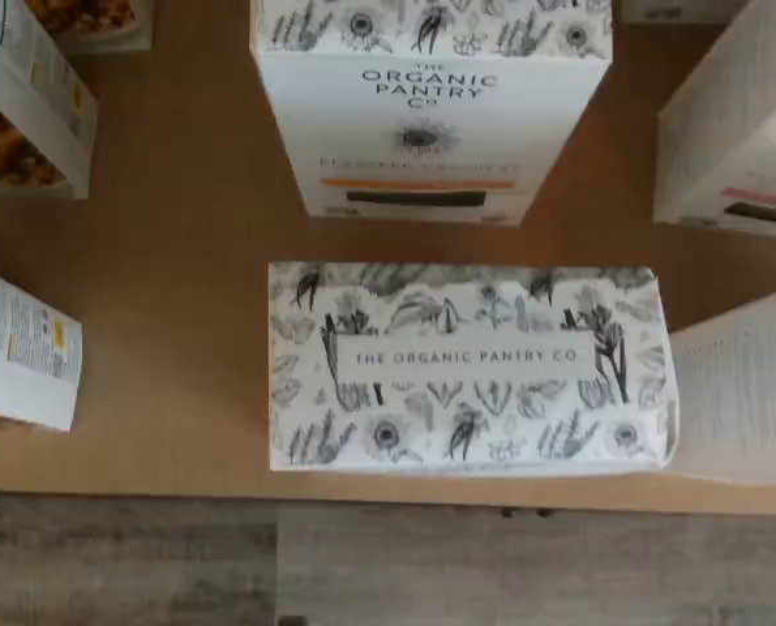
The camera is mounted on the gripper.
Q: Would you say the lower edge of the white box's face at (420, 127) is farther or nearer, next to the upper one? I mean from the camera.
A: Farther.
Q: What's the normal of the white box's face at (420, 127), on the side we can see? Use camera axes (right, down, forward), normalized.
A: [-0.03, 0.98, -0.21]
